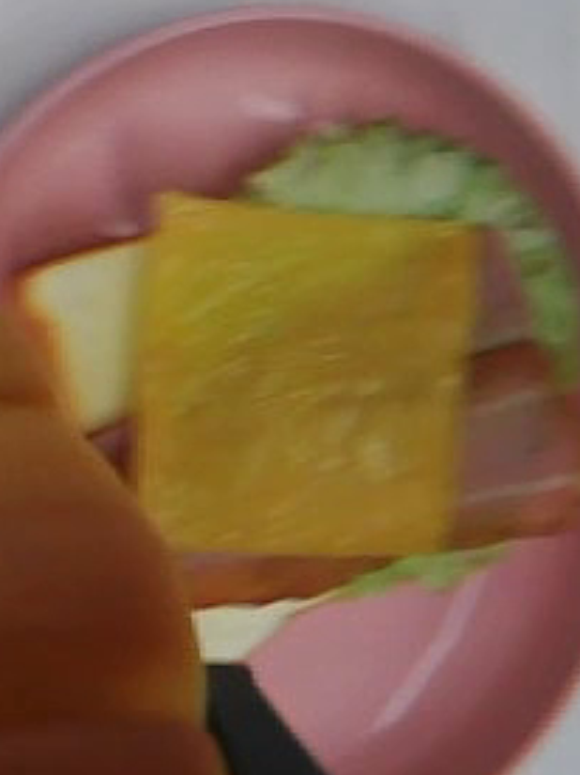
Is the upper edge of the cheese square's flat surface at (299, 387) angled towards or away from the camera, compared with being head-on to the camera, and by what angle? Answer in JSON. {"direction": "away", "degrees": 4}
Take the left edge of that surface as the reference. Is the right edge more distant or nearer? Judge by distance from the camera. more distant
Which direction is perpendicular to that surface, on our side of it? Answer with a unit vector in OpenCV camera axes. [0.52, -0.05, -0.85]
